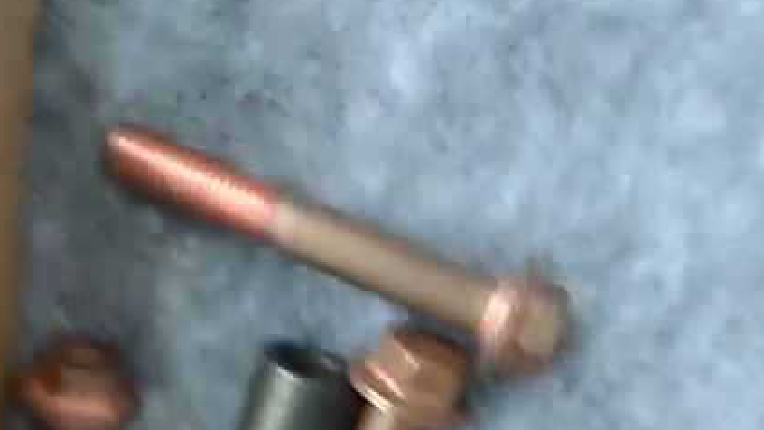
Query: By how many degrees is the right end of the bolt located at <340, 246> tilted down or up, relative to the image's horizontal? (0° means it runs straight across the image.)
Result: down by 23°
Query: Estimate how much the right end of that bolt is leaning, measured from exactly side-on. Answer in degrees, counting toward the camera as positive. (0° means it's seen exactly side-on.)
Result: 11
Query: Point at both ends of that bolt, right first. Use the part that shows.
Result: <561, 341> and <106, 144>
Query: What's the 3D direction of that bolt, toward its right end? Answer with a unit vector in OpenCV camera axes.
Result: [0.91, 0.38, -0.15]
